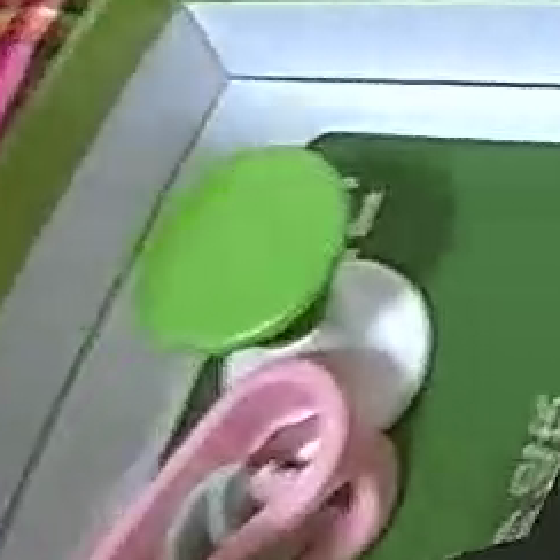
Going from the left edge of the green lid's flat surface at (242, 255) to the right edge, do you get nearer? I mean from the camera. Yep.
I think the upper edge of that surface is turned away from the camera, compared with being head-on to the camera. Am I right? Yep.
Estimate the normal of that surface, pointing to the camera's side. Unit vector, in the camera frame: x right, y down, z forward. (-0.45, -0.54, -0.70)
